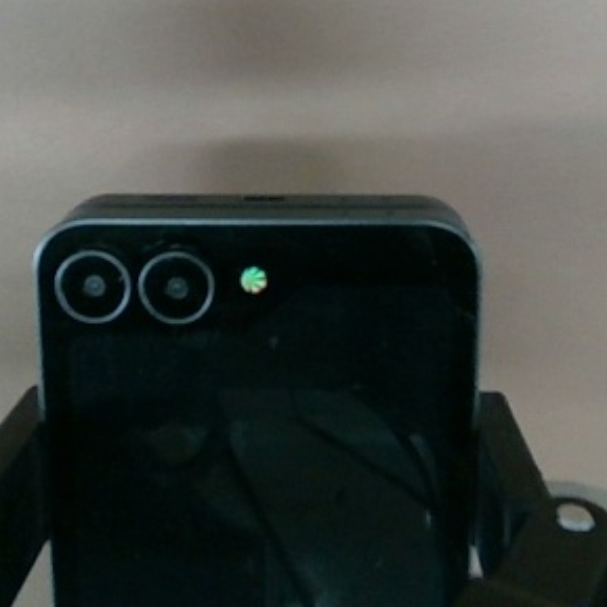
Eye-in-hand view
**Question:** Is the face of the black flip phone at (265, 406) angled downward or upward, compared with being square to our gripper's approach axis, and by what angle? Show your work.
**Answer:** Normal (right, down, forward): x=0.01, y=0.33, z=-0.94
Fingers: x=0.02, y=-0.31, z=0.95
Result: Downward by 1°.

